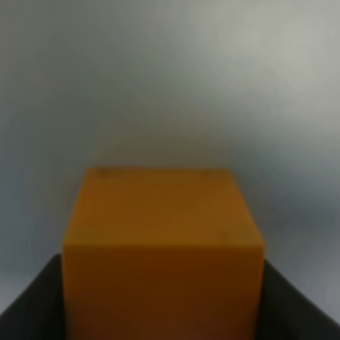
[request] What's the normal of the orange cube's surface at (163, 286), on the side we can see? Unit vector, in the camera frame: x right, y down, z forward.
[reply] x=0.07, y=0.33, z=-0.94
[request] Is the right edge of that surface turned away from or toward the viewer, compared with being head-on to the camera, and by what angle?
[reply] 4° away
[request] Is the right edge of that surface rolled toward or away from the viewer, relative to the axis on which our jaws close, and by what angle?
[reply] 1° away
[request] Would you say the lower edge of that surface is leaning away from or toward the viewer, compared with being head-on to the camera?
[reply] away
